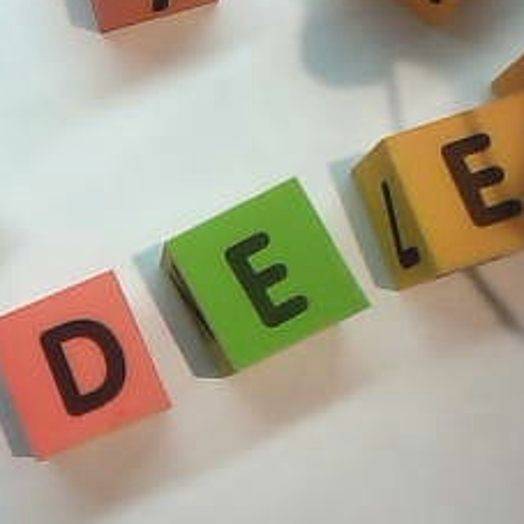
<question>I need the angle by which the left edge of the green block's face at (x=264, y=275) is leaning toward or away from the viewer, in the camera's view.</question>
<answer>Toward by 7 degrees.</answer>
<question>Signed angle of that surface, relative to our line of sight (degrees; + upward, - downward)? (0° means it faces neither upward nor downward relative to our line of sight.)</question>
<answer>8</answer>
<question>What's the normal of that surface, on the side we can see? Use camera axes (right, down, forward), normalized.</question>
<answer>(0.12, -0.16, -0.98)</answer>
